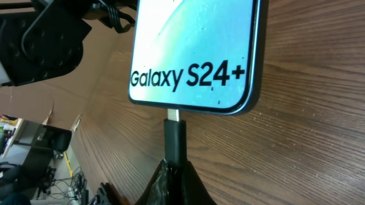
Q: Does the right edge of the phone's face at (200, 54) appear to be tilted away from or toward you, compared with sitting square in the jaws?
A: Toward.
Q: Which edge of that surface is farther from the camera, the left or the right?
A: Left.
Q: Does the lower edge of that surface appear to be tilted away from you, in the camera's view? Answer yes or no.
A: No.
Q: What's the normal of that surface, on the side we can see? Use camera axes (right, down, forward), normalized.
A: (-0.67, -0.11, -0.73)
